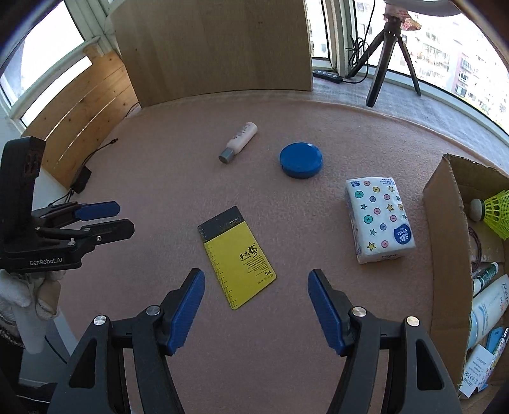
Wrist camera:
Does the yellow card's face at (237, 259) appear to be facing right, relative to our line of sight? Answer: no
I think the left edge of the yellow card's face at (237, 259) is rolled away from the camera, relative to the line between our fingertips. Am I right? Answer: yes
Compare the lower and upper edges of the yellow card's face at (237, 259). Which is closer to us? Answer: lower
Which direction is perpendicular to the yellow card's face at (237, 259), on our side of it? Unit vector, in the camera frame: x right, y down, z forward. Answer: [-0.24, -0.51, -0.82]
